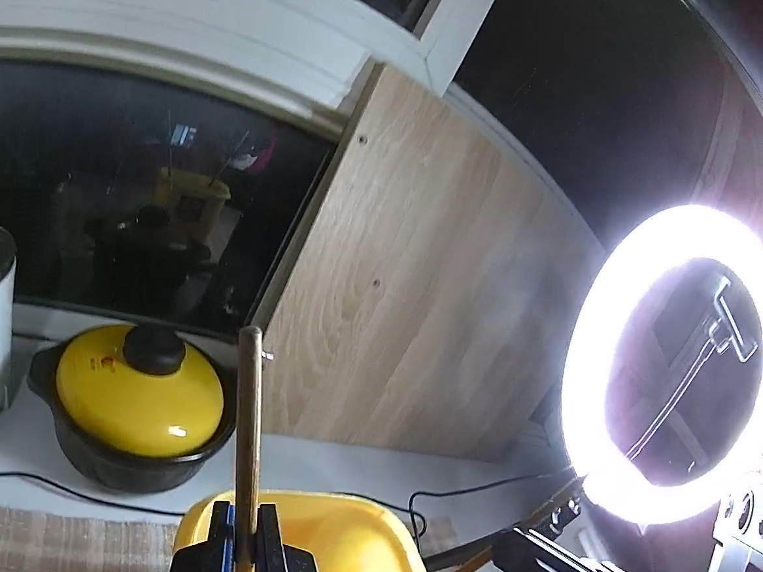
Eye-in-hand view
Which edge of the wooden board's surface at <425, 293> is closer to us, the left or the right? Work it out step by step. Normal (right, down, forward): [0.48, 0.38, -0.79]
Result: left
